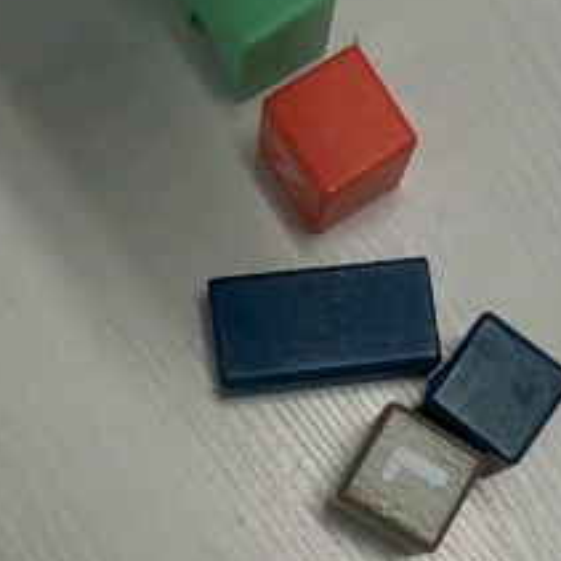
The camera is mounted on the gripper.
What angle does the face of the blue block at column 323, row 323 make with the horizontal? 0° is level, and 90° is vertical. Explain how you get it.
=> Normal (right, down, forward): [0.04, -0.28, -0.96]
Up: [0.05, -0.28, -0.96]
Result: 1 degree
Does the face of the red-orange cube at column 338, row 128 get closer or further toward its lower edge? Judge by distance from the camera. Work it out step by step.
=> Normal (right, down, forward): [0.05, -0.28, -0.96]
Result: closer
